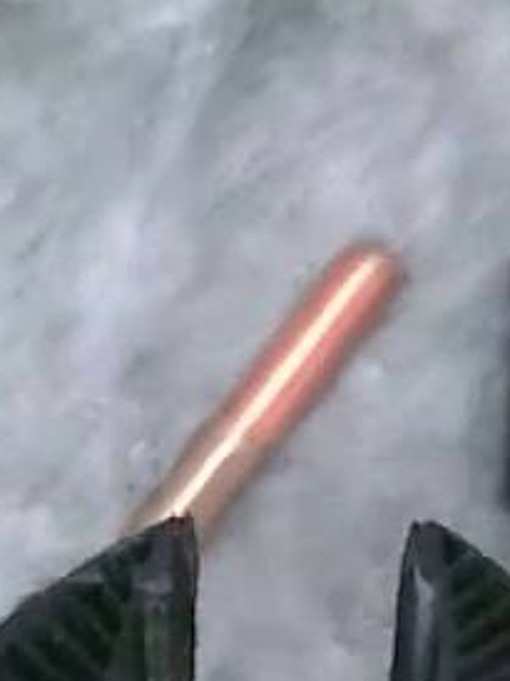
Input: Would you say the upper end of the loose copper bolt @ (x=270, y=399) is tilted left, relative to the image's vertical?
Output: No.
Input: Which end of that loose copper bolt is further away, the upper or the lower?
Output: Lower.
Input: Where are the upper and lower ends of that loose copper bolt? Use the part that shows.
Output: (x=390, y=248) and (x=148, y=551)
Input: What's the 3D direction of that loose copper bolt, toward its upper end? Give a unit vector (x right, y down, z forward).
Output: (0.61, -0.77, -0.18)
